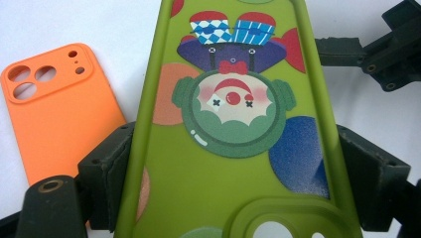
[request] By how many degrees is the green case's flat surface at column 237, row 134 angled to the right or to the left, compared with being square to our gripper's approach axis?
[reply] Right by 2 deg.
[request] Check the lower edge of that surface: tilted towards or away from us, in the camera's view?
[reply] Towards.
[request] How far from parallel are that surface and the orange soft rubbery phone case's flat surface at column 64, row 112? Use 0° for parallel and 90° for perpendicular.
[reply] 5 deg.
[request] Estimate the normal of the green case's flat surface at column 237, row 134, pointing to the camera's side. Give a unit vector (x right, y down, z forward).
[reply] (0.02, -0.41, -0.91)
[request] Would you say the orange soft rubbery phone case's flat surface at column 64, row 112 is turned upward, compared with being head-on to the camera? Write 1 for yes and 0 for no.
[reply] 1
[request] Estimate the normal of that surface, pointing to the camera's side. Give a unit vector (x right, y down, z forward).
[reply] (0.10, -0.38, -0.92)
